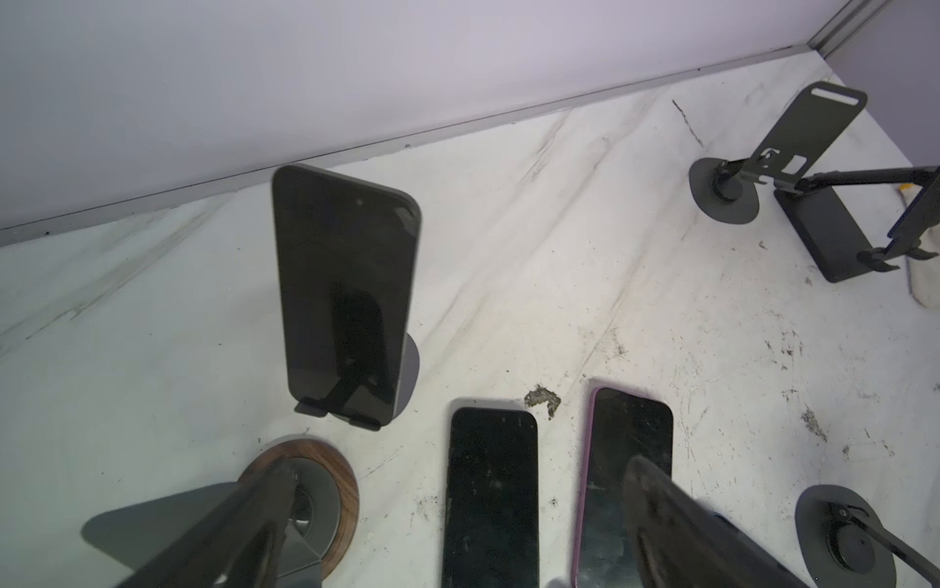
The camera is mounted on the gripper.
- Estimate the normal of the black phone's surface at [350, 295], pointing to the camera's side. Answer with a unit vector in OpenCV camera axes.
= [-0.15, 0.50, -0.85]
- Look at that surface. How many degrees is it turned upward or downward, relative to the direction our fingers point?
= Downward by 3 degrees.
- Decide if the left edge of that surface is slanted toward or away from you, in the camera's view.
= Away from me.
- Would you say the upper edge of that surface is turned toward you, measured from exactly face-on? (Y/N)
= Y
